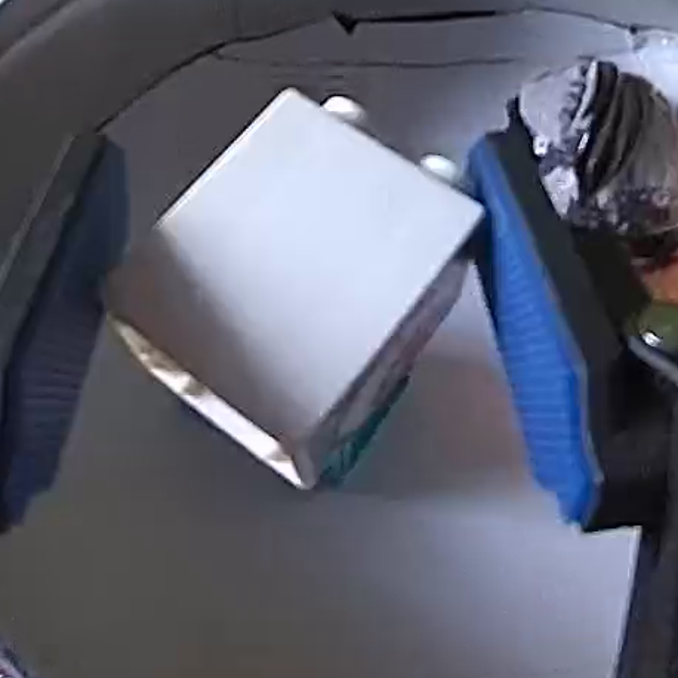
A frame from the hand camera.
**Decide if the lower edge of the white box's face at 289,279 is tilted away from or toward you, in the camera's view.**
Toward me.

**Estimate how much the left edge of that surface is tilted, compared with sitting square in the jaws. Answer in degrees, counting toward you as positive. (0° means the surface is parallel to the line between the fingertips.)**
-4

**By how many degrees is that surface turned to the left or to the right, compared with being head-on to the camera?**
To the left by 4 degrees.

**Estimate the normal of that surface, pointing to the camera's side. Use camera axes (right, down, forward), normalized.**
(-0.02, -0.26, -0.97)

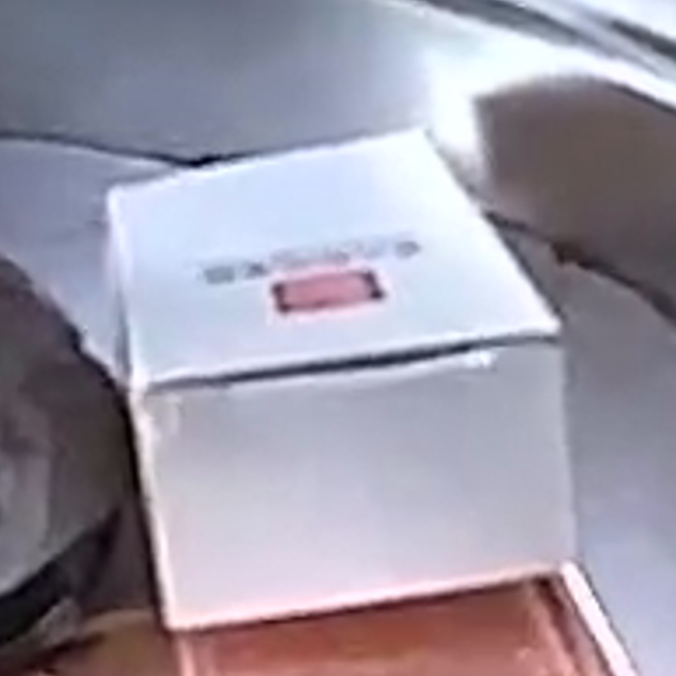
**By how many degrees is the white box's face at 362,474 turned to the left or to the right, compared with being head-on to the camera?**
To the right by 9 degrees.

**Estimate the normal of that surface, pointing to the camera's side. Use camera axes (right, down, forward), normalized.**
(0.13, 0.34, -0.93)

